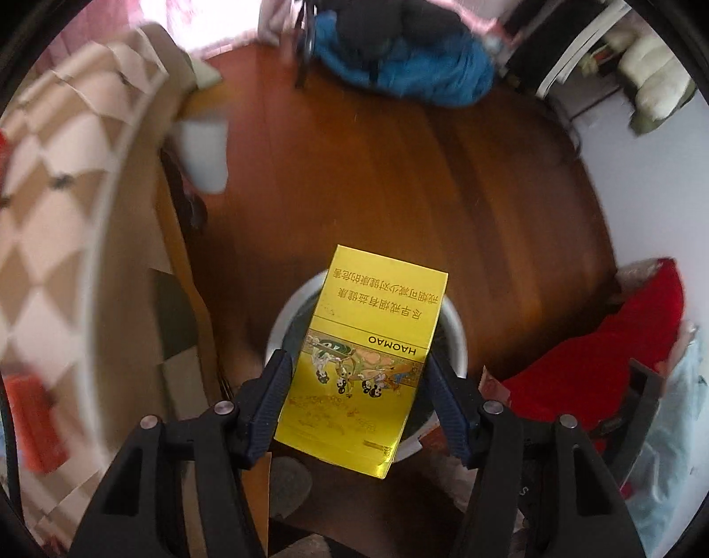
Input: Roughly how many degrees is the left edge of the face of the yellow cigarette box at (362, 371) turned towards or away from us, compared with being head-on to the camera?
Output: Away by 5 degrees.
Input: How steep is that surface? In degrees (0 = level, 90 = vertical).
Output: 25 degrees.
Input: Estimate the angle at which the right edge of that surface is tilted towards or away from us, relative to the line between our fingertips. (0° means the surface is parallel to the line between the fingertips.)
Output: Towards by 7 degrees.
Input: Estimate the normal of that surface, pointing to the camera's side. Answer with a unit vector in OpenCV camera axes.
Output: [-0.12, -0.29, -0.95]
